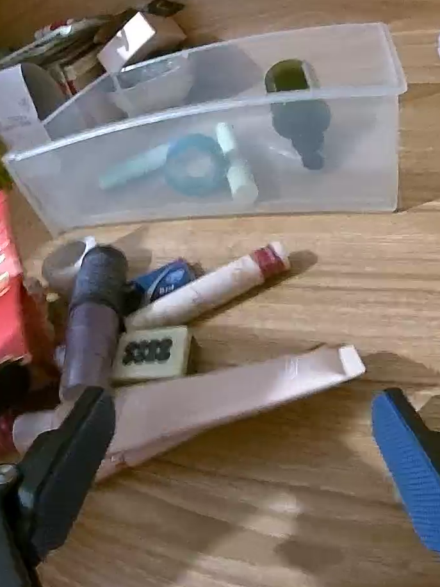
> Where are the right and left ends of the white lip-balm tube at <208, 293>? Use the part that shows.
<288, 254> and <128, 331>
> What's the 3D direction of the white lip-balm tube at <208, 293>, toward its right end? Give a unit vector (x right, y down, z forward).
x=0.90, y=-0.43, z=0.08
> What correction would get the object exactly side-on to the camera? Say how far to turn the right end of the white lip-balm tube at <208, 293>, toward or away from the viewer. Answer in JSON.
{"turn": "toward", "degrees": 3}
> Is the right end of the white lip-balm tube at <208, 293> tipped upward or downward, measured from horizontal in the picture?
up
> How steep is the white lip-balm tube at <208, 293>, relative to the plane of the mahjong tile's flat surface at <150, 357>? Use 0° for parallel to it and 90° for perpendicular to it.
0°
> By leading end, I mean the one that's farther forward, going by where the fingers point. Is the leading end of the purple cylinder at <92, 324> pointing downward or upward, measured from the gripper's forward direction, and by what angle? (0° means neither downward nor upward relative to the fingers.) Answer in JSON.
{"direction": "up", "degrees": 31}
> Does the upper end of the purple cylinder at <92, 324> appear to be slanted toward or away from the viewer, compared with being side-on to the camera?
away
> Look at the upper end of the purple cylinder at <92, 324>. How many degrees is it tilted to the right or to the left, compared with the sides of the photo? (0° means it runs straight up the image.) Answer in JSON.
{"direction": "right", "degrees": 9}
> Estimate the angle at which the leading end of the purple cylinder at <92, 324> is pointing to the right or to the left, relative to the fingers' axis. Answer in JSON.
{"direction": "left", "degrees": 8}
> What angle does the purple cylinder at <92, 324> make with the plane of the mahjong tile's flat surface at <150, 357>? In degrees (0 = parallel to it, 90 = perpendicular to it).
1°
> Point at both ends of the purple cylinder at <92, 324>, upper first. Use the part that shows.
<107, 244> and <81, 405>
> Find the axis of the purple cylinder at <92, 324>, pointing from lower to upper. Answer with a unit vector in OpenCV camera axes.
x=-0.08, y=-0.72, z=0.69
